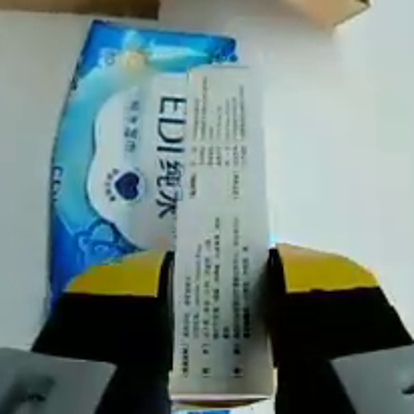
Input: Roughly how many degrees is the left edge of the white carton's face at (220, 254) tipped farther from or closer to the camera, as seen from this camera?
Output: closer to the camera by 1 deg
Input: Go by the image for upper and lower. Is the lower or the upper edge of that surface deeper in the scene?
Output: the upper edge
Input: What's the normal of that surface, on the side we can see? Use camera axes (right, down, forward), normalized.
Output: (0.00, -0.47, -0.88)
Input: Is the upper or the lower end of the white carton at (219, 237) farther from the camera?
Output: the upper end
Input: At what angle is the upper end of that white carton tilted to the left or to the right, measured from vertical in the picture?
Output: to the right by 2 deg
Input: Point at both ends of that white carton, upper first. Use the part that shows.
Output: (224, 63) and (214, 407)
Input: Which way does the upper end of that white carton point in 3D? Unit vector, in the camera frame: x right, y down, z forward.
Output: (0.04, -0.89, 0.46)
